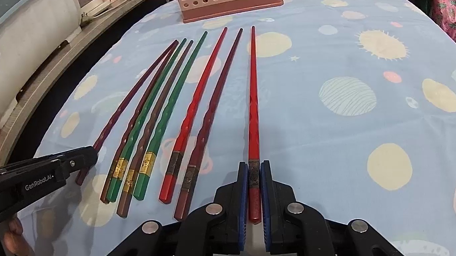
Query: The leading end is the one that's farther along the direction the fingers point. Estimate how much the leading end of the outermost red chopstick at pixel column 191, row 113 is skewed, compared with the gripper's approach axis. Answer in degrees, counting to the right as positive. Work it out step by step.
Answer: Ends: upper column 226, row 27; lower column 164, row 203
Axis, lower to upper (right, down, forward): x=0.16, y=-0.80, z=0.58
Fingers: x=0.12, y=-0.30, z=0.95
Result: 5
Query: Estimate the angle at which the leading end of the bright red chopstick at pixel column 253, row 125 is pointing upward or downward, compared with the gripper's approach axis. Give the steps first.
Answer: Ends: upper column 253, row 26; lower column 254, row 223
Axis, lower to upper (right, down, forward): x=0.08, y=-0.77, z=0.63
Fingers: x=0.12, y=-0.30, z=0.95
Result: 33° upward
